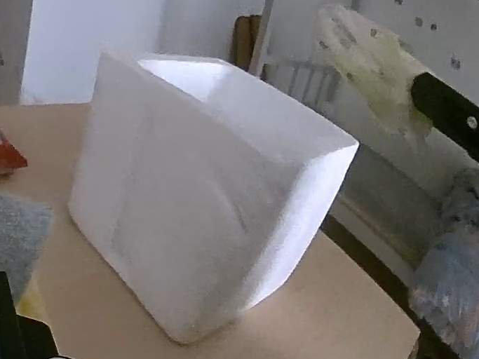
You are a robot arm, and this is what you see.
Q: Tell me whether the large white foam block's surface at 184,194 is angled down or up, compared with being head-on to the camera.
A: Down
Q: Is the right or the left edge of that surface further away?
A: The left edge
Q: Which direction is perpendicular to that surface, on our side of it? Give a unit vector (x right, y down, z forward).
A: (-0.53, 0.15, -0.83)
